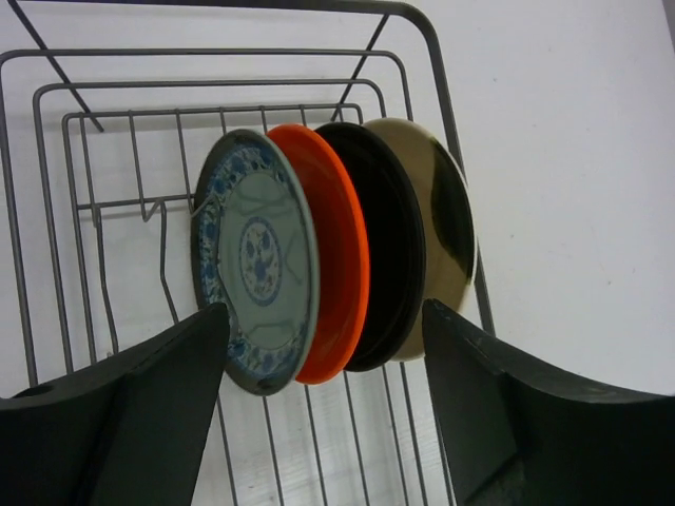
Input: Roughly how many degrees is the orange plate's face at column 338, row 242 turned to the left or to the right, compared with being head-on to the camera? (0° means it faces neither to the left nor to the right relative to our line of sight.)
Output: left by 49 degrees
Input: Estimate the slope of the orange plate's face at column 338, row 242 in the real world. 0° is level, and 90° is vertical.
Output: 67 degrees
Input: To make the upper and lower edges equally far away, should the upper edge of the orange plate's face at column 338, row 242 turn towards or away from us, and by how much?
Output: turn it away from us by 6 degrees
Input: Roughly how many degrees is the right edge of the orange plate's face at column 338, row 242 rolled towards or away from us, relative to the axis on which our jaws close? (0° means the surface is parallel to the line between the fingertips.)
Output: towards by 49 degrees
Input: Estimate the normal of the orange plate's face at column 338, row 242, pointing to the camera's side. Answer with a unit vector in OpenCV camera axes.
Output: (-0.76, 0.09, -0.65)
